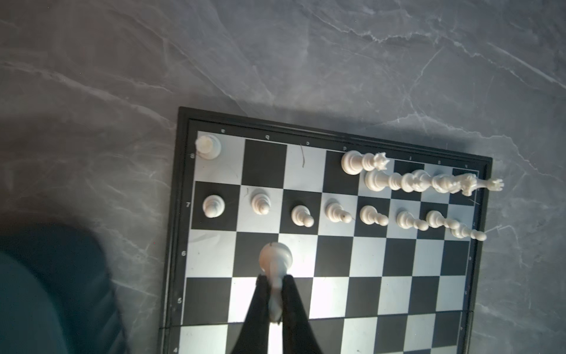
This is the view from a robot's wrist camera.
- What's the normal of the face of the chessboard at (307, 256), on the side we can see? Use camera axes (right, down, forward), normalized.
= (0.24, 0.06, -0.97)
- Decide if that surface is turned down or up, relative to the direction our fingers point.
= up
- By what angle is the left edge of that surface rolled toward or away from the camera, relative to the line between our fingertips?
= toward by 11°
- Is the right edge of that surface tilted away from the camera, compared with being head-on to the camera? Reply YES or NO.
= YES
